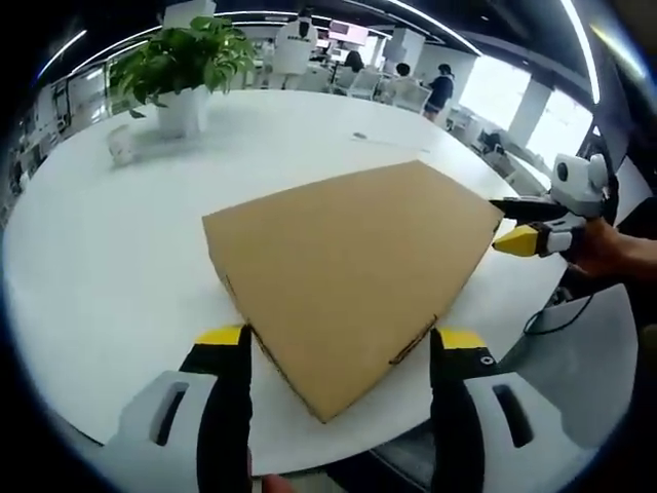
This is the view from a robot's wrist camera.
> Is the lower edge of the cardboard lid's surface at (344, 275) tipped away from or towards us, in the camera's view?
towards
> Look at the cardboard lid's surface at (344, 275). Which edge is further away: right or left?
right
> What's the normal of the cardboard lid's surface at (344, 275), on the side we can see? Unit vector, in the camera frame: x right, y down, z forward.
[0.12, -0.69, -0.71]
